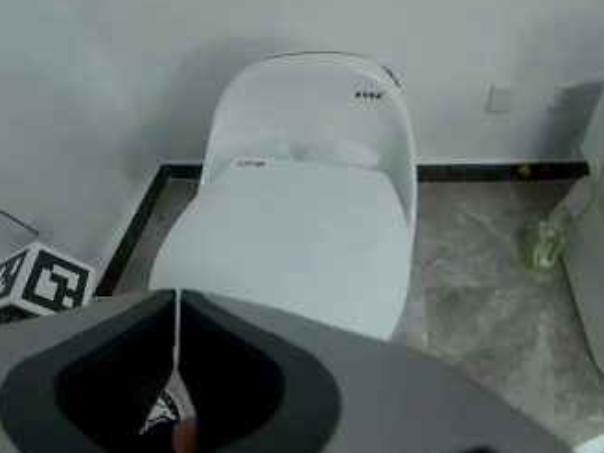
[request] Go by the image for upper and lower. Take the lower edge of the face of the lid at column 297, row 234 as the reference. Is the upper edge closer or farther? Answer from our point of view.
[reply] Farther.
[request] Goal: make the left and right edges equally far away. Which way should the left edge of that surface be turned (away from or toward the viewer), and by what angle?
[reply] Turn it 1 deg toward the viewer.
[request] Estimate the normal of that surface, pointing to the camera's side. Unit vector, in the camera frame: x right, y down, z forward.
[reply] x=0.00, y=-0.43, z=-0.90
